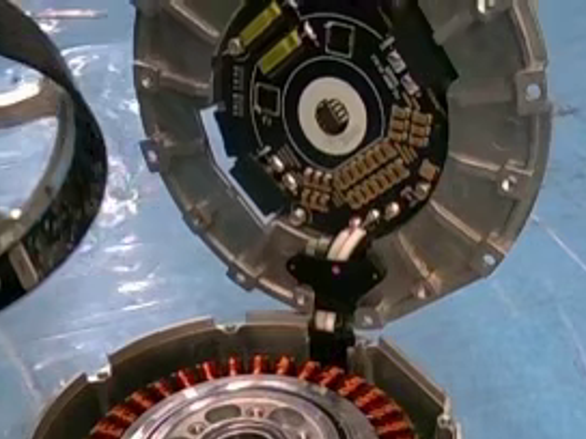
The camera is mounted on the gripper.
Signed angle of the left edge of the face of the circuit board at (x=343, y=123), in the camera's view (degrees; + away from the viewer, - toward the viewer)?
22

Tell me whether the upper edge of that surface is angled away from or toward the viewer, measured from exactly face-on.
Toward.

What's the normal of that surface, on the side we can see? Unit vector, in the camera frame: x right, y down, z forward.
x=-0.40, y=0.42, z=-0.82

